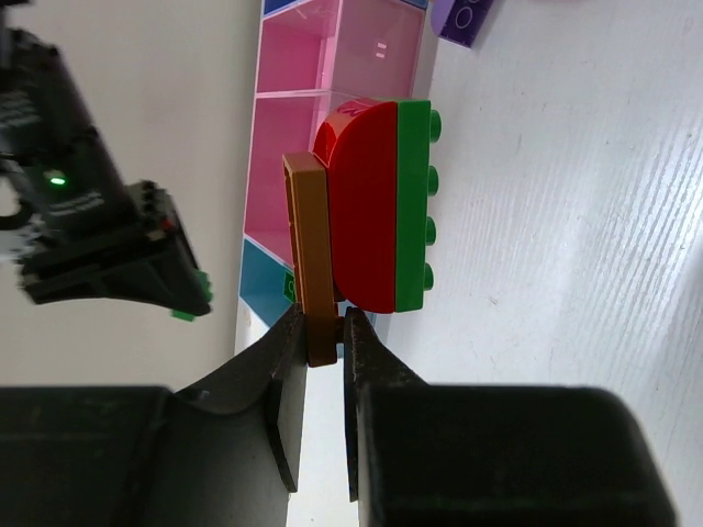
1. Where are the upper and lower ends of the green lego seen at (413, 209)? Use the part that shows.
(416, 100) and (411, 312)
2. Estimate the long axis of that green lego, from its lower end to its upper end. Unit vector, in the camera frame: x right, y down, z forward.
[-0.05, -0.88, -0.48]
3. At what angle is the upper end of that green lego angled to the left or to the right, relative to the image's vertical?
right by 1 degree
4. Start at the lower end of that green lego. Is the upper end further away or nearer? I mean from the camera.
nearer
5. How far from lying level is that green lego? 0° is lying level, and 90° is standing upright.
17 degrees
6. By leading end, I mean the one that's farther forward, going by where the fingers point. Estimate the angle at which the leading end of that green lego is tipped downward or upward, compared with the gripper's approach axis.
up by 69 degrees
